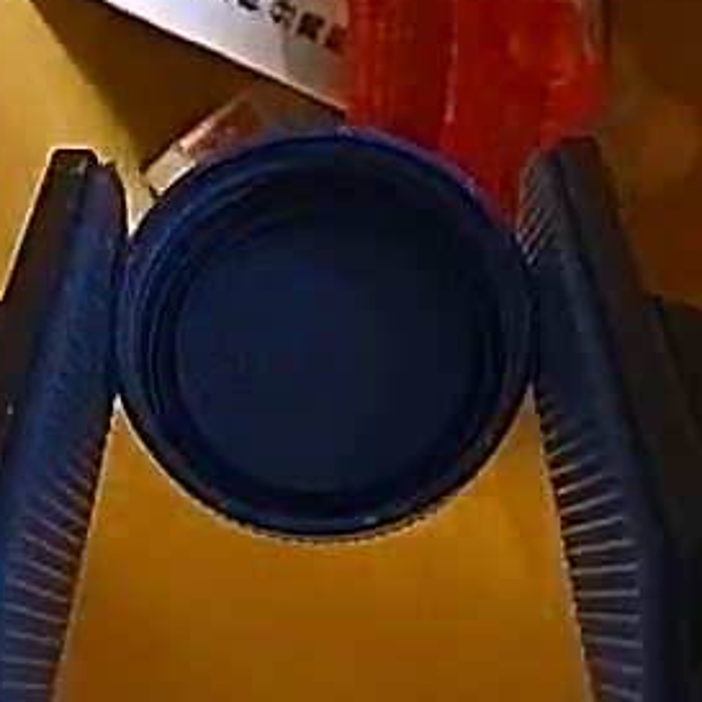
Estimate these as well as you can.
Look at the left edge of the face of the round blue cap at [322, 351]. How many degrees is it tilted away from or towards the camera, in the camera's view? 1° away
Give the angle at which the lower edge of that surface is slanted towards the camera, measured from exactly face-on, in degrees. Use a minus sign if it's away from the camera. 2
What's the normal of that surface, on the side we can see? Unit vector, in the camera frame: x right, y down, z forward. x=0.01, y=-0.04, z=-1.00
